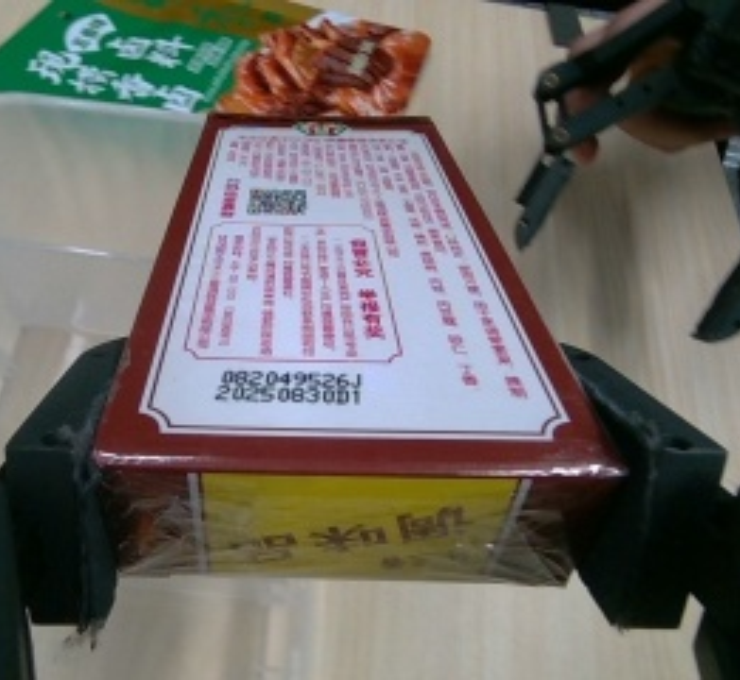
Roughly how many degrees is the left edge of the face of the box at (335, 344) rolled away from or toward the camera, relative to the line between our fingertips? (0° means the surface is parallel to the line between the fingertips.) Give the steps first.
Normal (right, down, forward): x=0.11, y=-0.75, z=-0.65
Line between the fingertips: x=0.99, y=0.01, z=0.15
Result: 0°
